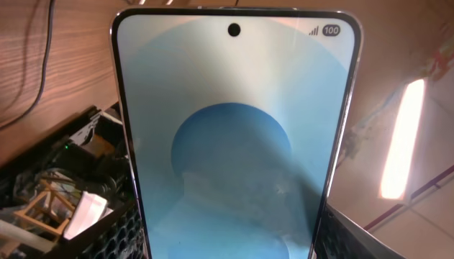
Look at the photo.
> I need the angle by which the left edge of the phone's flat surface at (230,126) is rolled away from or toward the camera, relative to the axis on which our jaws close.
Away from the camera by 1 degree.
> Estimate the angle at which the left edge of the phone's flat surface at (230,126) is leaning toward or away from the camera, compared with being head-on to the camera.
Away from the camera by 1 degree.
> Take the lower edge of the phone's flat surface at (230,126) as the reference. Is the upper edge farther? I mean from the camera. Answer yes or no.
No.
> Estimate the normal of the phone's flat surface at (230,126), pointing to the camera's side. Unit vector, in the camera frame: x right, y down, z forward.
x=-0.03, y=0.37, z=-0.93
